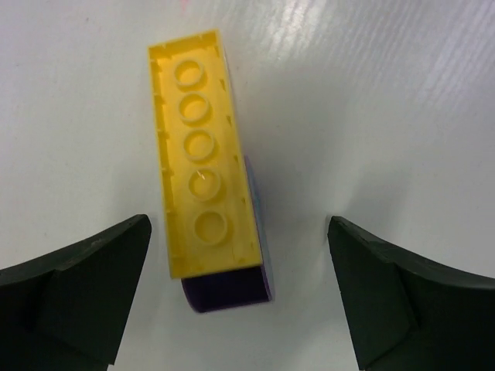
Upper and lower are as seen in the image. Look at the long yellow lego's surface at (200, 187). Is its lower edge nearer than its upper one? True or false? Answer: True.
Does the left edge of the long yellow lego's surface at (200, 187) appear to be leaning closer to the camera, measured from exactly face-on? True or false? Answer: False.
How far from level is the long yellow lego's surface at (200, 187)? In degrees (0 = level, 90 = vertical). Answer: 30 degrees.
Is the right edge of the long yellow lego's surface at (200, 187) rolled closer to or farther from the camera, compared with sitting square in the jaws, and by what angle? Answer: 13 degrees closer.
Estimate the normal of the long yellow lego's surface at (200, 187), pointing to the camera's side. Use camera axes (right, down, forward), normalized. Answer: [-0.25, -0.19, -0.95]
